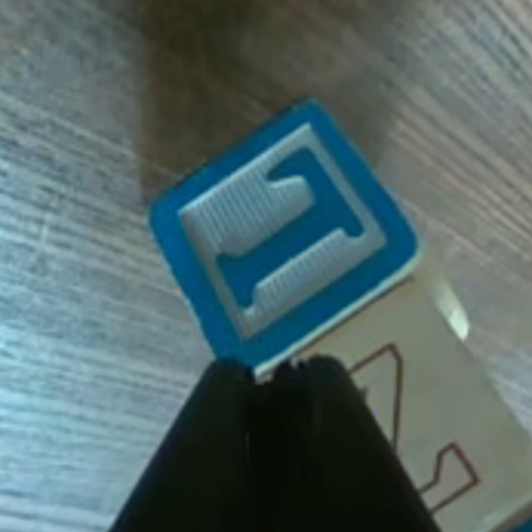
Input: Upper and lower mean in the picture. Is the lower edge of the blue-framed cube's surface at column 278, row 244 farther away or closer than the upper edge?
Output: closer
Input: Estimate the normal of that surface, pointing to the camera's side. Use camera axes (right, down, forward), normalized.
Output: x=-0.38, y=-0.41, z=-0.83
